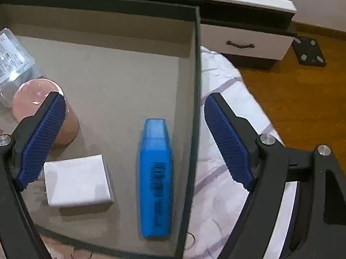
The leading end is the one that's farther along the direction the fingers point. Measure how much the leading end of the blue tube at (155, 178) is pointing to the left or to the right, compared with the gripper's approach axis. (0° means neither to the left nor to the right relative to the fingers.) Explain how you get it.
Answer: Ends: upper (153, 118); lower (155, 237)
Axis, lower to upper (right, down, forward): x=-0.08, y=-0.95, z=0.29
Fingers: x=-0.16, y=-0.62, z=0.77
Result: right by 1 degree
